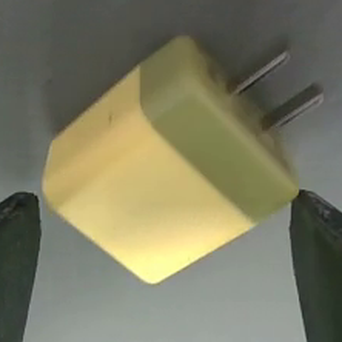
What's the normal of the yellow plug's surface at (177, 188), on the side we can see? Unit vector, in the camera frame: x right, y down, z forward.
x=0.05, y=0.58, z=-0.82
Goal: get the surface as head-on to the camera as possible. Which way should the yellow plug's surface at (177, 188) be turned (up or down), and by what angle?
turn it up by 37 deg
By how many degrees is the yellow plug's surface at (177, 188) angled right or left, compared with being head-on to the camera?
right by 4 deg
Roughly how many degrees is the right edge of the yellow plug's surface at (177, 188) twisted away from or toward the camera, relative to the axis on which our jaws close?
away from the camera by 3 deg
